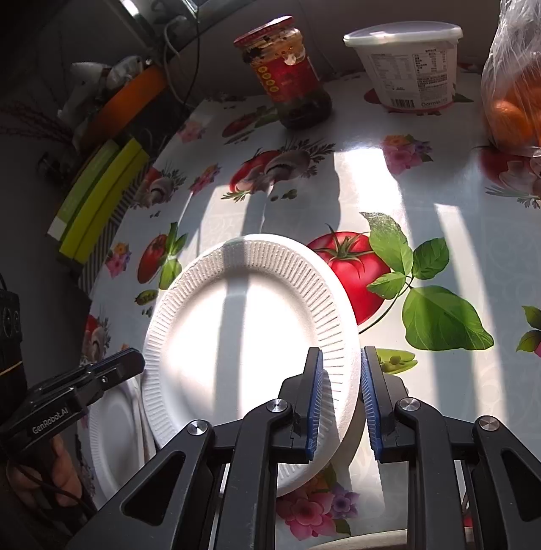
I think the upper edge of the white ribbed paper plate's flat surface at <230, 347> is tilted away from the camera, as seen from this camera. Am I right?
Yes
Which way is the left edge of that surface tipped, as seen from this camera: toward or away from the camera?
Away
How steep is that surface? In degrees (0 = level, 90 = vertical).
2 deg
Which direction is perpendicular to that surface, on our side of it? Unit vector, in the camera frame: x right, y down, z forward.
(-0.50, -0.43, -0.76)
